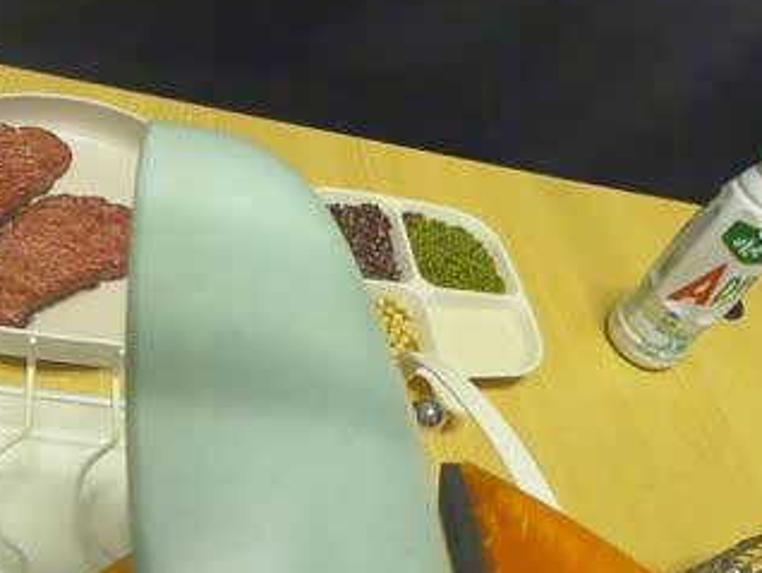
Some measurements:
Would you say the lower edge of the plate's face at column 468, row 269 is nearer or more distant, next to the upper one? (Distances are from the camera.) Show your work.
Normal (right, down, forward): x=0.34, y=-0.64, z=-0.69
Result: Nearer.
